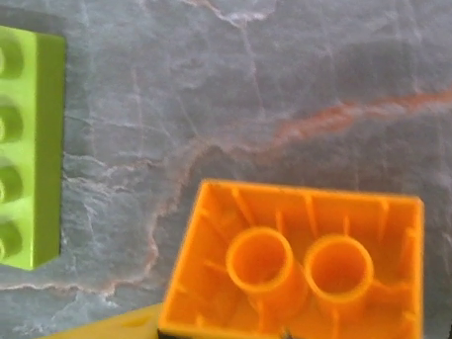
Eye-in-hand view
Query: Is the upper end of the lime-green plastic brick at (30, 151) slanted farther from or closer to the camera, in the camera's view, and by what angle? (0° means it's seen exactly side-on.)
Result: closer by 14 deg
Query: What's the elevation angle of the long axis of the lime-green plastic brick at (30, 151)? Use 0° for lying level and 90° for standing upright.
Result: 0 deg
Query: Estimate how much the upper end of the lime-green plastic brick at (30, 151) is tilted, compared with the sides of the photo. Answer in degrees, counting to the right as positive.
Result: 0
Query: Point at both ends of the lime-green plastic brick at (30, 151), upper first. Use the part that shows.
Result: (30, 30) and (30, 270)
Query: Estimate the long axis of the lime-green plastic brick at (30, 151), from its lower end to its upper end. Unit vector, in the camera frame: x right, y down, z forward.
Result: x=0.11, y=-0.96, z=-0.24
